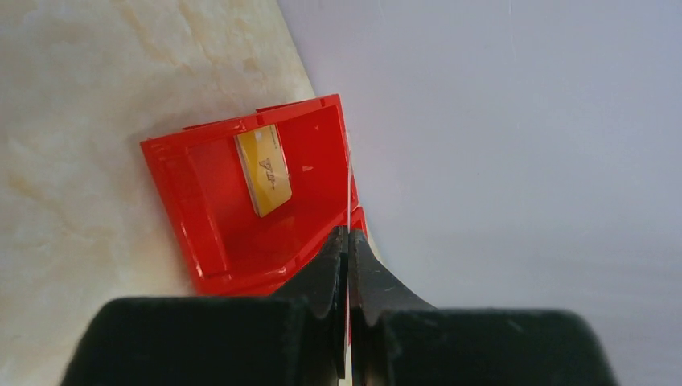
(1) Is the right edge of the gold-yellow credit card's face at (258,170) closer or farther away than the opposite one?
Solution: Farther away.
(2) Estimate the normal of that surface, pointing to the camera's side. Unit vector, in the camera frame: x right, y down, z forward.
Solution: [0.86, 0.03, -0.50]
